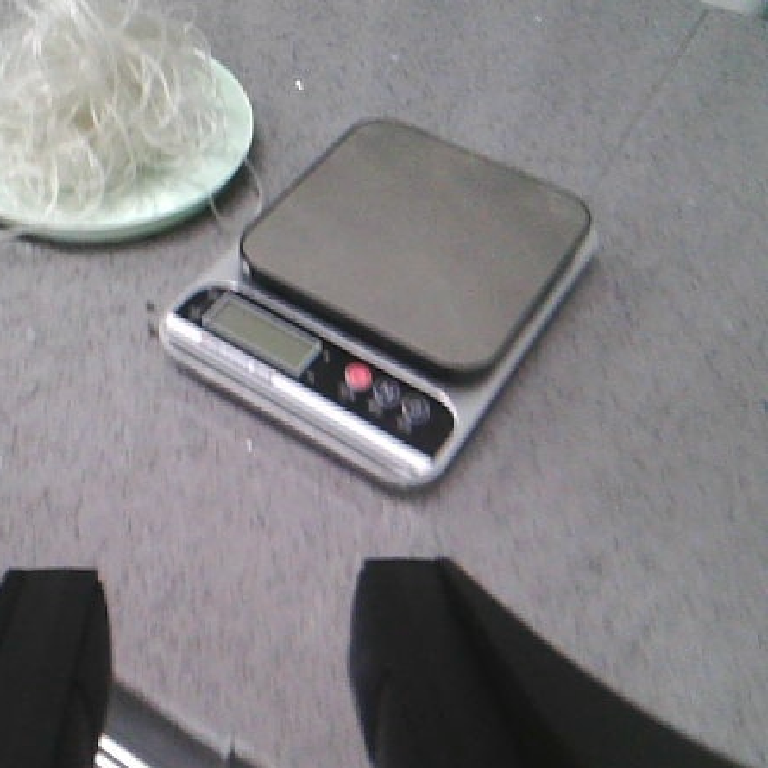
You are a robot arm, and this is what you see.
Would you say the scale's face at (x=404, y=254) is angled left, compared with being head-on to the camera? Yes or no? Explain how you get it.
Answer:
Normal (right, down, forward): [0.18, -0.58, -0.79]
Result: No.
